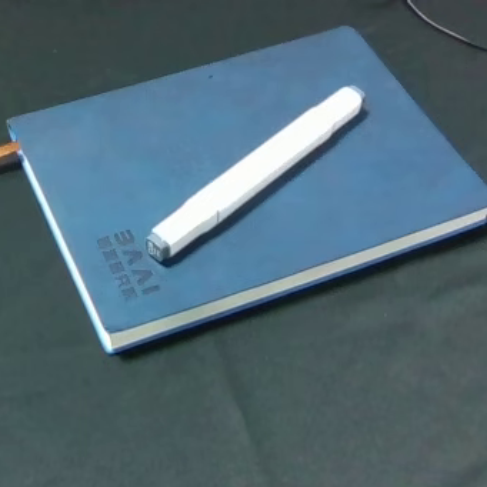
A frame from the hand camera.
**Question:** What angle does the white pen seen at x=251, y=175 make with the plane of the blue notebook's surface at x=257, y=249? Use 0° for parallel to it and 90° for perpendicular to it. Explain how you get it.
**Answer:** Ends: right x=362, y=92; left x=148, y=253
Axis, left to right (right, down, forward): (0.66, -0.52, 0.55)
Other normal: (0.10, -0.65, -0.75)
Result: 1 degree.

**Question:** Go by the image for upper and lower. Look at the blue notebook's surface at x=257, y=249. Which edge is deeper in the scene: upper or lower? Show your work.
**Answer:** Normal (right, down, forward): (0.10, -0.65, -0.75)
Result: Upper.

